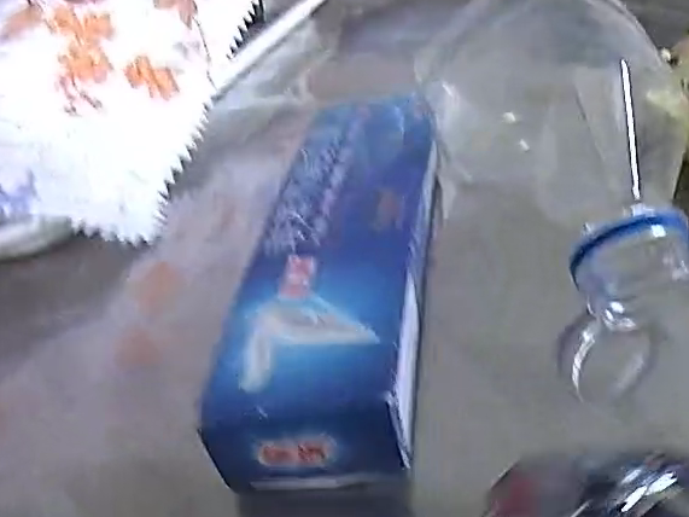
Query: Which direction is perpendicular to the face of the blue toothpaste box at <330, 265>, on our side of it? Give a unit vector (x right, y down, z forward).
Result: x=-0.22, y=-0.79, z=-0.57
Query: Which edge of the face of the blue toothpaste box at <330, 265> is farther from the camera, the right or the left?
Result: the left edge
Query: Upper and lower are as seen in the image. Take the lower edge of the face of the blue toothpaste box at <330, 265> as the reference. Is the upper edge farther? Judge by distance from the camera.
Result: yes
